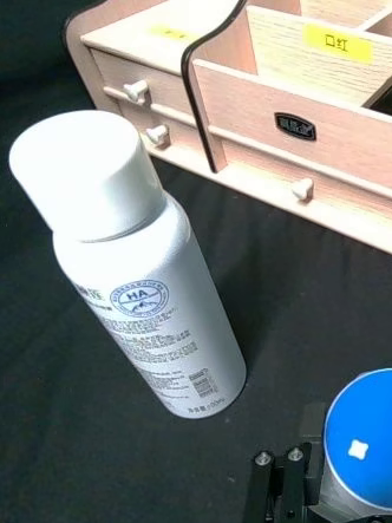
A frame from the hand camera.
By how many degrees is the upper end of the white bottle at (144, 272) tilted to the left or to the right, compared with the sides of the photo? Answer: Left by 30°
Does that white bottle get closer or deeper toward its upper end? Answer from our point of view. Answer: Closer
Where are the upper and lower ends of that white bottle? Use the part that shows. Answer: (54, 116) and (223, 408)
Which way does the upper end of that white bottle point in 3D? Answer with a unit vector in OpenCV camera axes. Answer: x=-0.30, y=-0.72, z=-0.63
